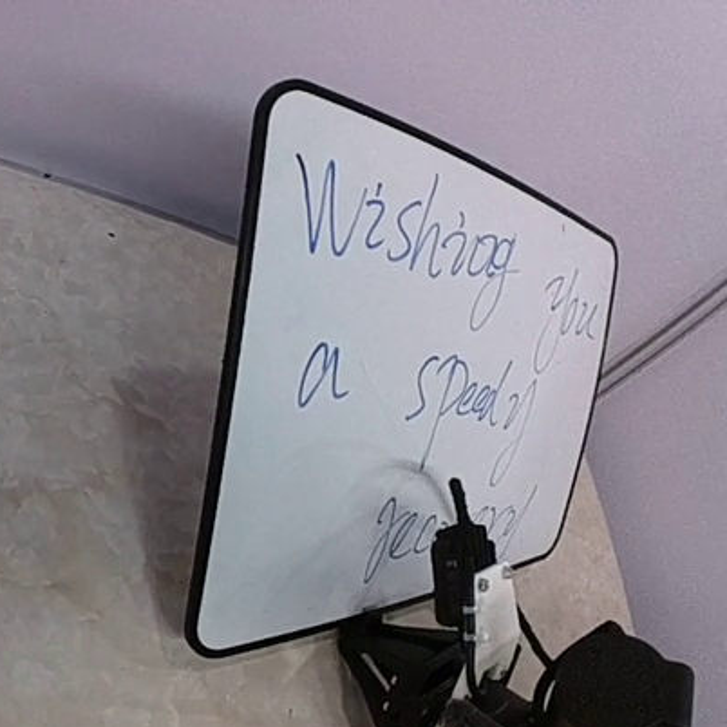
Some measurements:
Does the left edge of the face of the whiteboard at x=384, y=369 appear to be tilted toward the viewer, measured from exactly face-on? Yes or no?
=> Yes.
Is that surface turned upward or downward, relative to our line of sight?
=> Down.
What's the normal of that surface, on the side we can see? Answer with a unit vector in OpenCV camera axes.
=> (0.65, 0.20, -0.73)
